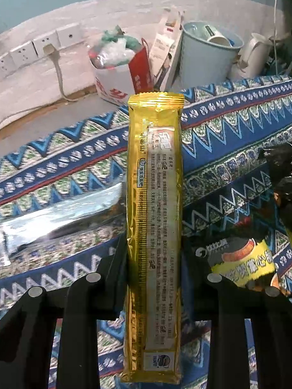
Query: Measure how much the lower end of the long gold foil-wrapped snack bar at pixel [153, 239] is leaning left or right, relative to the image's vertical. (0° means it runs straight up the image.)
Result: 0°
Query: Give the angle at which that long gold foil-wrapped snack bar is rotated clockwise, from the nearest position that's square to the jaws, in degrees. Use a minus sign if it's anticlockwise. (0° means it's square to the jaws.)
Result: 0
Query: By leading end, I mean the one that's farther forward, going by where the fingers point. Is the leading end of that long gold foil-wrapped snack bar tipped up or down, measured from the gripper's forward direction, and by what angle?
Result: 61° up
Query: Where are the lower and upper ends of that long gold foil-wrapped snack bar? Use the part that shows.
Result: [153, 383] and [153, 92]
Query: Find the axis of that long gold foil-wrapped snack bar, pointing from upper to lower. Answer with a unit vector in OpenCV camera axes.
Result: (-0.01, 0.98, -0.21)
